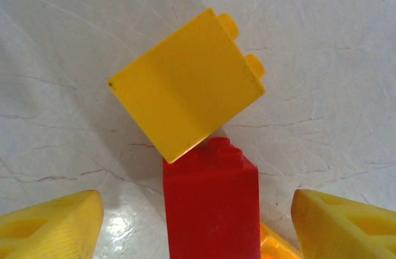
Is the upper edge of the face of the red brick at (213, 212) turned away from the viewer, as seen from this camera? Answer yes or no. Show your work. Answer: Normal (right, down, forward): [0.10, 0.15, -0.98]
Result: No.
